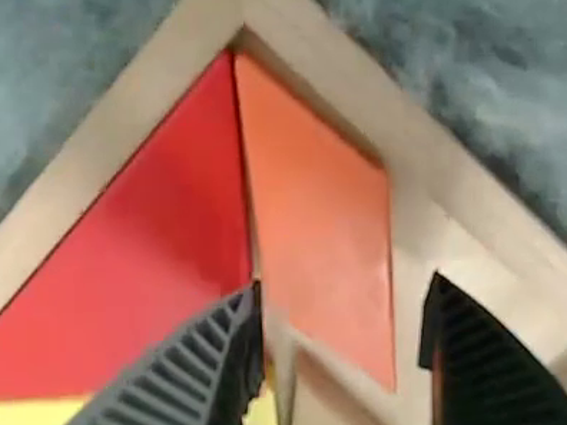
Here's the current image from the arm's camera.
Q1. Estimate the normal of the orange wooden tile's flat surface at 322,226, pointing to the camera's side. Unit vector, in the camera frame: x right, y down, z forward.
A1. [-0.05, 0.41, -0.91]

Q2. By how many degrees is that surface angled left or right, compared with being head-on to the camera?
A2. 0°

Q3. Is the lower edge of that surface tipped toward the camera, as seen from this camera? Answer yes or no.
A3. No

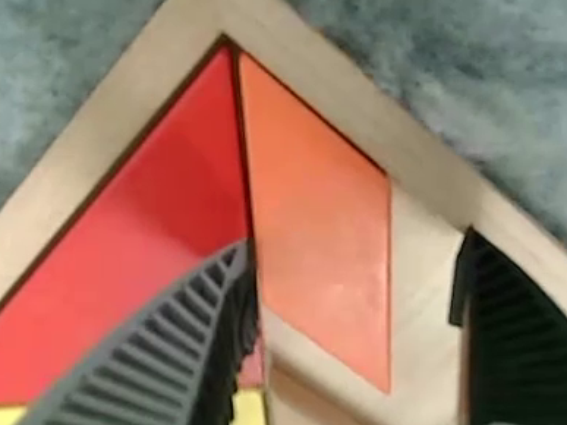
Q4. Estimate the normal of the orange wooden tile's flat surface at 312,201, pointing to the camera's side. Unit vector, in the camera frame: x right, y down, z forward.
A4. [0.07, 0.43, -0.90]

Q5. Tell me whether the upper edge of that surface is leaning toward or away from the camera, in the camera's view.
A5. Toward the camera

